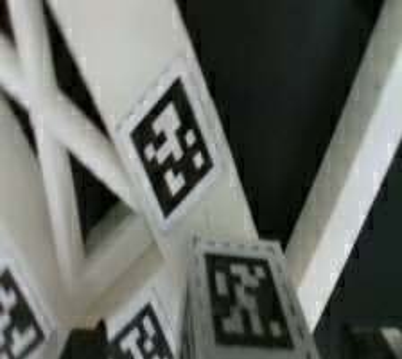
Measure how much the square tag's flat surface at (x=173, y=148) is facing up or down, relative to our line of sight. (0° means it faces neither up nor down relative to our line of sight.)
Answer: 13° down
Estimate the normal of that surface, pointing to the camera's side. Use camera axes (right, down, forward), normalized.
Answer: [0.04, 0.28, -0.96]
